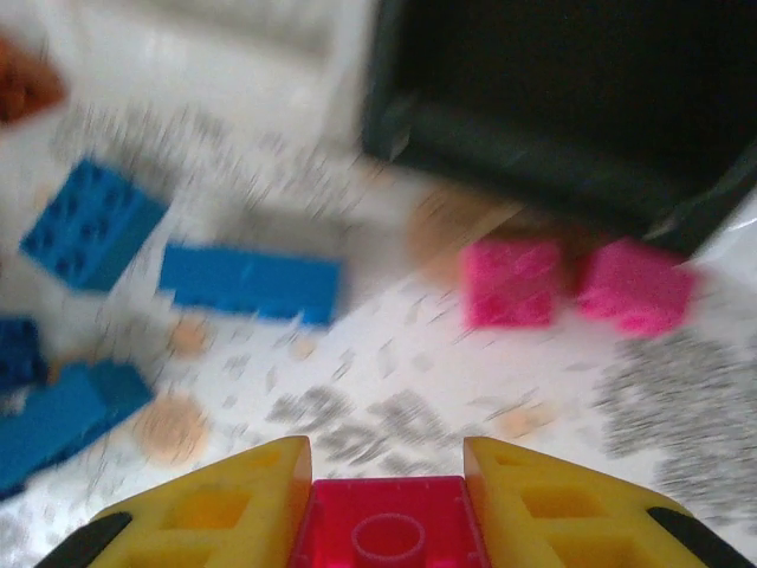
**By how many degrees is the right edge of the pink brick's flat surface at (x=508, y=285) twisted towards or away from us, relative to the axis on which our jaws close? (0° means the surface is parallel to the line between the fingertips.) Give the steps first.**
Normal (right, down, forward): [-0.17, -0.07, -0.98]
Line between the fingertips: [1.00, -0.02, -0.01]
Result: 9 deg towards us.

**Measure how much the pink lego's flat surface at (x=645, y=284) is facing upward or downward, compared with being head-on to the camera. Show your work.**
Normal (right, down, forward): [-0.11, -0.09, -0.99]
Result: 6 deg upward.

